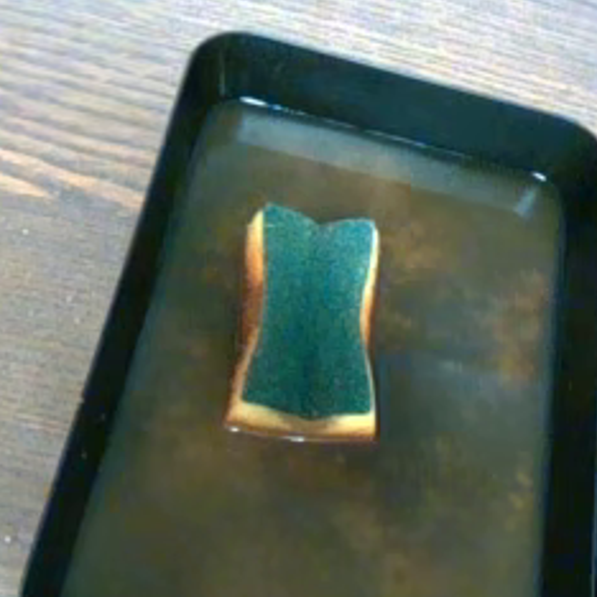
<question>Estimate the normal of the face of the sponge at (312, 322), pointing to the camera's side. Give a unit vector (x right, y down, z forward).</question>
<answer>x=0.09, y=-0.49, z=-0.87</answer>
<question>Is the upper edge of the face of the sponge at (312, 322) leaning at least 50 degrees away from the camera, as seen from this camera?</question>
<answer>no</answer>
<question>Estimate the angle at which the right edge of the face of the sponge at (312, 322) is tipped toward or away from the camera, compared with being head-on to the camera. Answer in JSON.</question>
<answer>{"direction": "away", "degrees": 7}</answer>
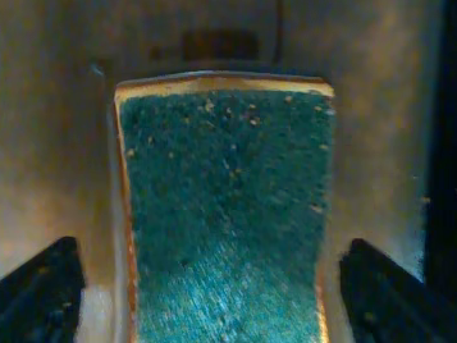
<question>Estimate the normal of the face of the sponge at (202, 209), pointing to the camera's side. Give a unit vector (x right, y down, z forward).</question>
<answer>x=0.09, y=0.25, z=-0.96</answer>
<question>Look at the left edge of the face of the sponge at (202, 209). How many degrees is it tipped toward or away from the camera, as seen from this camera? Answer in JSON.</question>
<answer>{"direction": "toward", "degrees": 2}</answer>
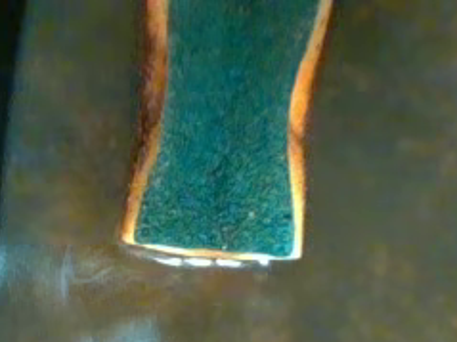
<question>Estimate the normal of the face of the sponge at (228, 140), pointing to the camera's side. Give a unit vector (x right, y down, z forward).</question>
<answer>x=0.01, y=0.01, z=-1.00</answer>
